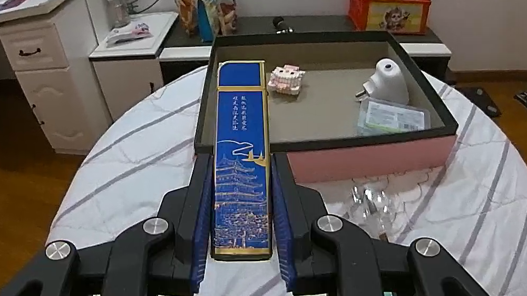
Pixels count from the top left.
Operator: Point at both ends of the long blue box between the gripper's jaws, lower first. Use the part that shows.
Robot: (242, 260) and (241, 61)
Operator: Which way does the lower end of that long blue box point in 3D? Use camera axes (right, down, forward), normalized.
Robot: x=0.04, y=0.92, z=-0.40
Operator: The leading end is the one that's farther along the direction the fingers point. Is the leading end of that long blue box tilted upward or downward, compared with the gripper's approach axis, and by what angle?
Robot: 39 degrees upward.
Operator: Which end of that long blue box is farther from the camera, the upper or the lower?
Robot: The upper end.
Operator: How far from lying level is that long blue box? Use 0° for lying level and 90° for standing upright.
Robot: 21 degrees.
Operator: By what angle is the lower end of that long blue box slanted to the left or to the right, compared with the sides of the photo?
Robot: 0 degrees.
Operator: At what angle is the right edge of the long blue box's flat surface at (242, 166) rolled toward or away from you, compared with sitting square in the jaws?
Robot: 3 degrees toward me.
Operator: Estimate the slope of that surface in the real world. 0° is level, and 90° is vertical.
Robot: 21 degrees.
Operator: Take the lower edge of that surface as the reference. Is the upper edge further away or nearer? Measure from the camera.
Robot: Further away.
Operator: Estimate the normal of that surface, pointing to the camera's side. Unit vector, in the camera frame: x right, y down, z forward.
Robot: x=0.03, y=-0.40, z=-0.91
